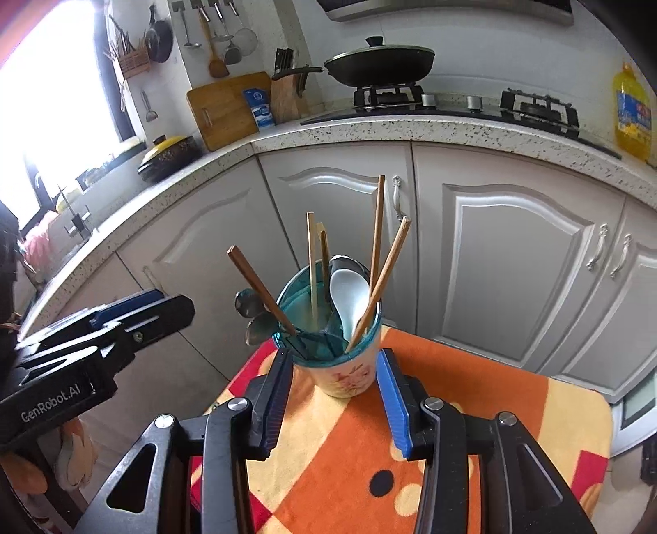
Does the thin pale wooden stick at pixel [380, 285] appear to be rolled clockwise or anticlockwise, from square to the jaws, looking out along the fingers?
clockwise

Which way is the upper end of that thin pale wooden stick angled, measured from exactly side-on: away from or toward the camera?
toward the camera

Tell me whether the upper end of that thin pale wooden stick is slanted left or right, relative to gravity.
right

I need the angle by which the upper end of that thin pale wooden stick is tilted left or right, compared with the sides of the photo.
right by 24°

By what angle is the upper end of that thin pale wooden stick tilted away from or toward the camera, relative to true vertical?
toward the camera by 4°

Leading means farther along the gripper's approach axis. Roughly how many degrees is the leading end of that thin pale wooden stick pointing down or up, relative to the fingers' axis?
down by 57°

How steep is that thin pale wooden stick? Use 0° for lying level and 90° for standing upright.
67°

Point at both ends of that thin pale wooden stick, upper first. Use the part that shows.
[408, 217] and [349, 353]

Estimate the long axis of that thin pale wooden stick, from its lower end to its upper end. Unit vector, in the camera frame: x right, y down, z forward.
[0.16, -0.74, -0.66]

